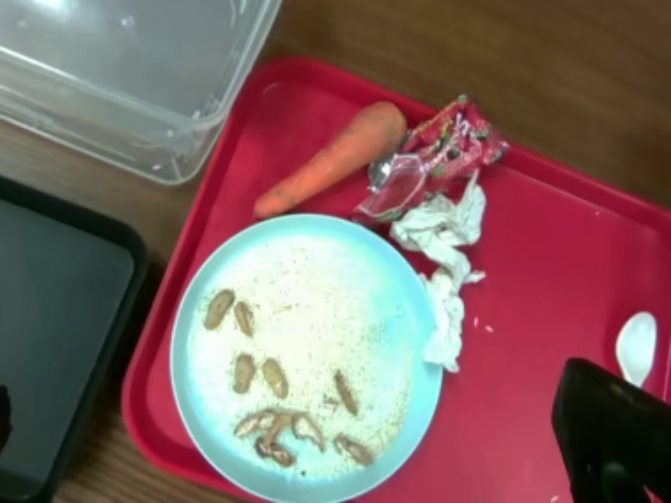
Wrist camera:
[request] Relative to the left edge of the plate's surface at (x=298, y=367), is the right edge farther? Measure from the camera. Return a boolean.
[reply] true
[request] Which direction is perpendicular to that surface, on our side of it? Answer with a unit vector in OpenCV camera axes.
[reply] (0.29, -0.13, -0.95)
